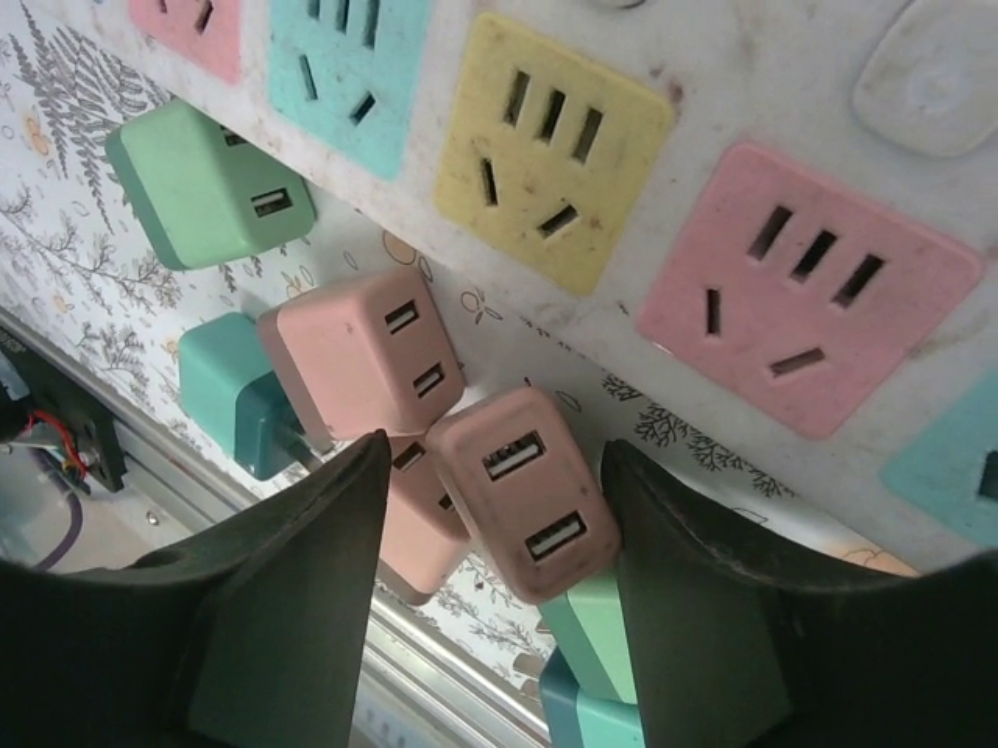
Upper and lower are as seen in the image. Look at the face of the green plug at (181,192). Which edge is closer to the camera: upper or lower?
the upper edge
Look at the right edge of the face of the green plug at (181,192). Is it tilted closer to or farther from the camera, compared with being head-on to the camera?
closer to the camera
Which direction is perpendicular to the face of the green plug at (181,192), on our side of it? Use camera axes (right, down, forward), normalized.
[-0.47, 0.47, -0.75]
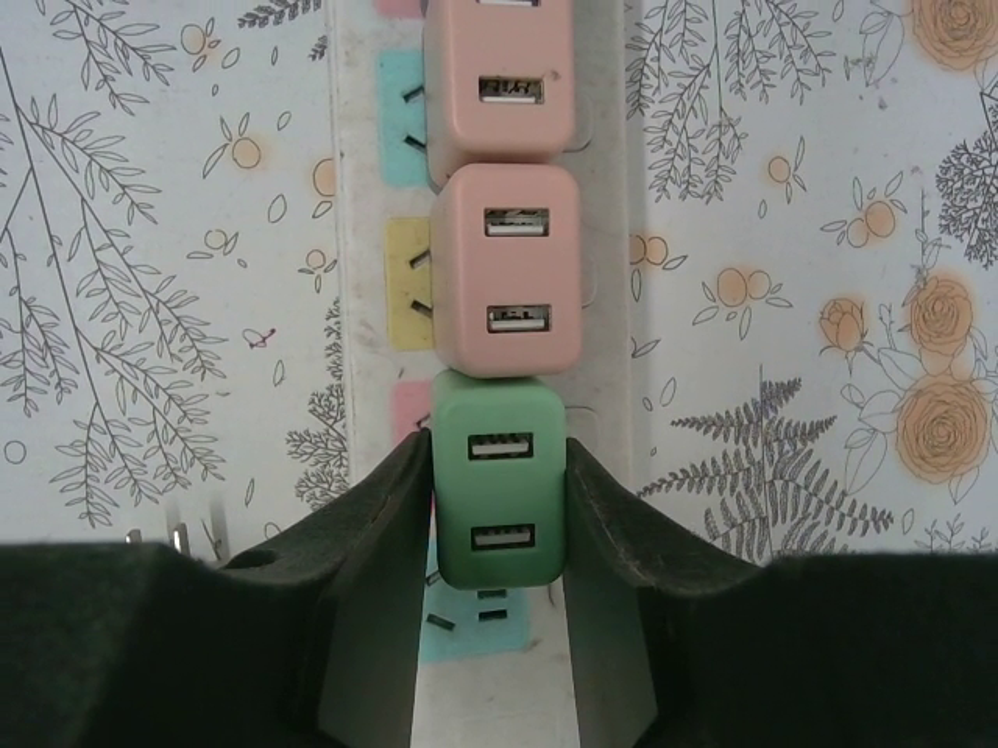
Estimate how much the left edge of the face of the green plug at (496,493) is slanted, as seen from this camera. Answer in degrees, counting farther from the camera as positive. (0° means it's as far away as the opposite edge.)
-3
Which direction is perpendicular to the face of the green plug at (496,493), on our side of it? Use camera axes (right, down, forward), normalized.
[0.05, 0.09, -1.00]
